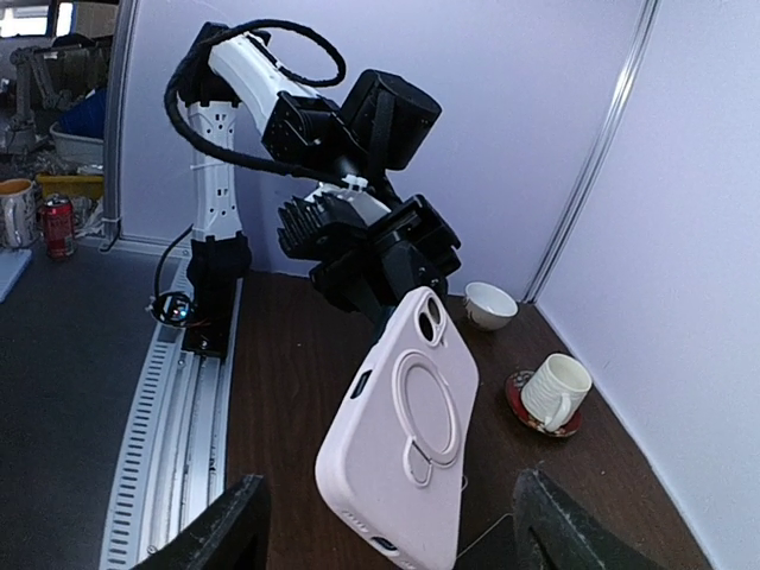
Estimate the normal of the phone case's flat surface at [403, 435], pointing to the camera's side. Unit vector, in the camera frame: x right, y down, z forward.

(0.78, -0.44, -0.44)

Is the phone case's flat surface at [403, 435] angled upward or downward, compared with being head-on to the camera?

upward

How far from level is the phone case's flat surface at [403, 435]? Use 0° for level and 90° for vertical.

37°

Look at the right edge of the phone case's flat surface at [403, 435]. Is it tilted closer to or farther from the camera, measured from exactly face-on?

farther from the camera

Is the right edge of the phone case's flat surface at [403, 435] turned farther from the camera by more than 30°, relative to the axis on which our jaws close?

yep

